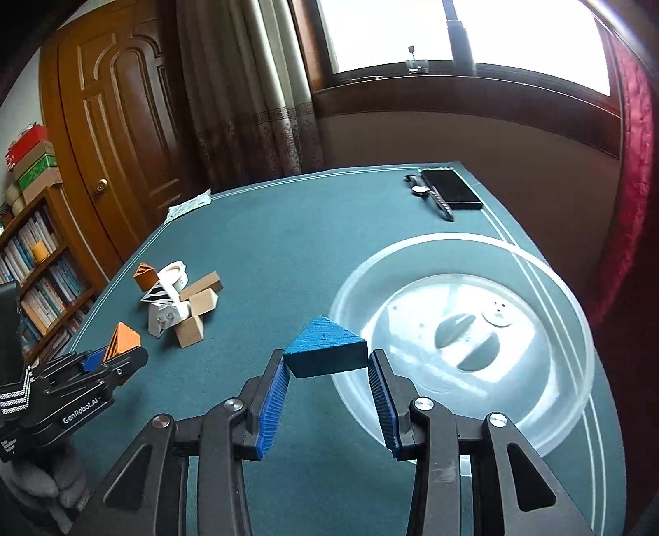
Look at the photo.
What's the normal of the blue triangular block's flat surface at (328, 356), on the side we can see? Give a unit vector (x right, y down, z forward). (0.05, 0.39, -0.92)
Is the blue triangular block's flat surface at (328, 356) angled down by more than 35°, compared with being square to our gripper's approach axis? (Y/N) N
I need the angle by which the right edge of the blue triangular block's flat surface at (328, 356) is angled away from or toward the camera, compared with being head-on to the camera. away from the camera by 4°
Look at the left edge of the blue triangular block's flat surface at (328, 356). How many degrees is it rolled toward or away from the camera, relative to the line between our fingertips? toward the camera by 3°
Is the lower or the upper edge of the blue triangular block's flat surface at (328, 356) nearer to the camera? the upper edge
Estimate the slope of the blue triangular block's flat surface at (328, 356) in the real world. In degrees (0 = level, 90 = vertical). 75°
